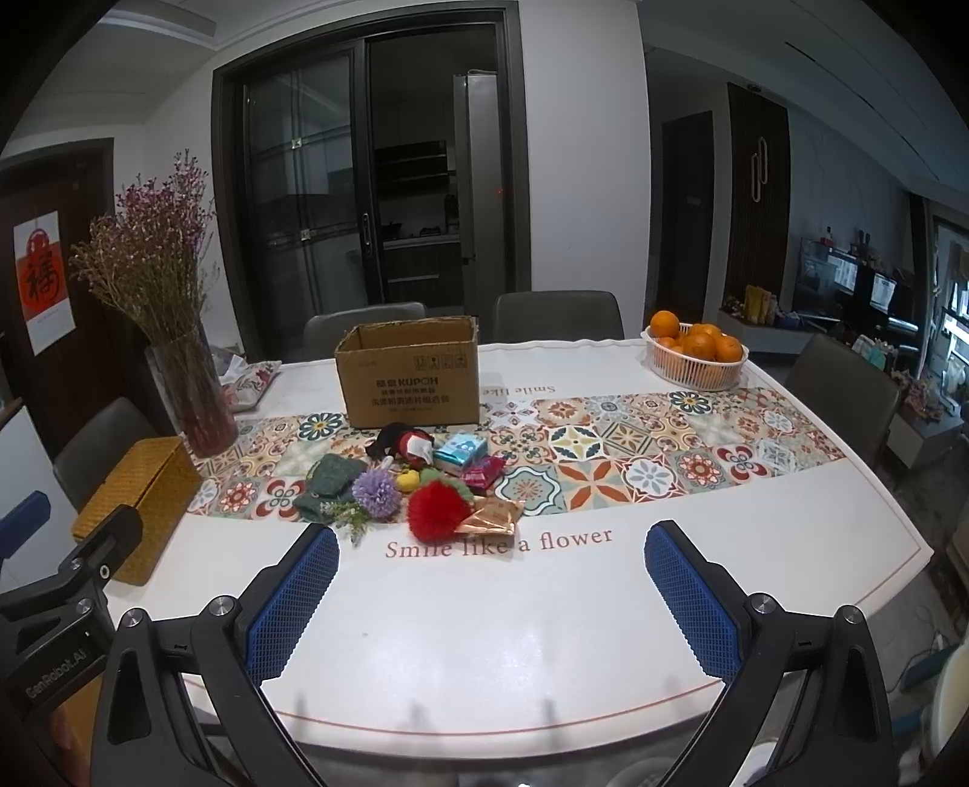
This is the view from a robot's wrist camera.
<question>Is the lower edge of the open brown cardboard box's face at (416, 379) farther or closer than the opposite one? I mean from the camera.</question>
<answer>Farther</answer>
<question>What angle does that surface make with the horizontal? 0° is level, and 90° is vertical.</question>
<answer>89 deg</answer>
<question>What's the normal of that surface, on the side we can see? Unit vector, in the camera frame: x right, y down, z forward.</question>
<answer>(0.02, 0.50, -0.87)</answer>
